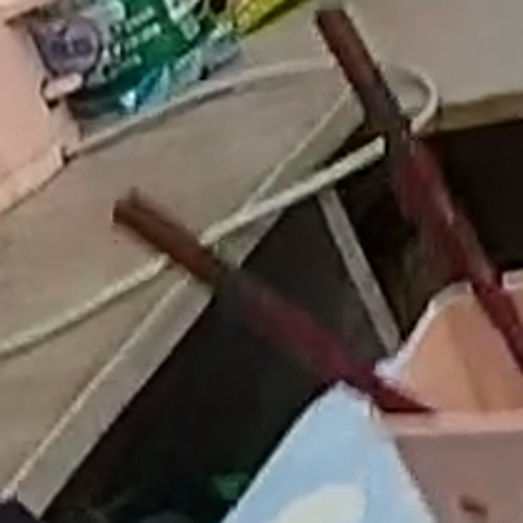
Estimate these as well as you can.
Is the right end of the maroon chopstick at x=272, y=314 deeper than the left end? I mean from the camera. Yes.
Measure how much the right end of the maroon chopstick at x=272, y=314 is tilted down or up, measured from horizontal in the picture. Down by 36 degrees.
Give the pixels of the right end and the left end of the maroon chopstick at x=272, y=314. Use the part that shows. x=428, y=425 and x=119, y=201
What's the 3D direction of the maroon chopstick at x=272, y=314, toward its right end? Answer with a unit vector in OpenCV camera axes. (0.76, 0.56, 0.33)
